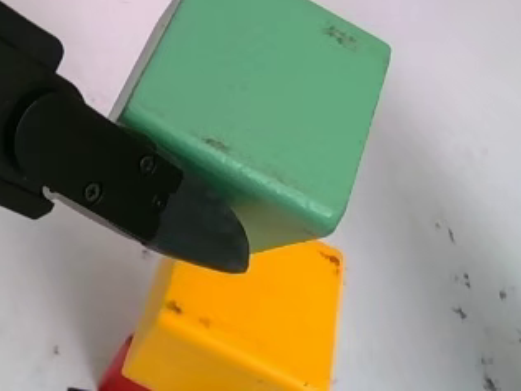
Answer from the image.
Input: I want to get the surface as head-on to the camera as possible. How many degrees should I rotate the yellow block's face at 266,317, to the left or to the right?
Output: turn it 27 deg to the left
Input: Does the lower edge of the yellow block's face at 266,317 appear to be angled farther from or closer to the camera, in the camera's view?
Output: closer to the camera
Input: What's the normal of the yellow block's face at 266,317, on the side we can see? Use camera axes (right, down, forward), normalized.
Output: [0.41, -0.46, -0.78]
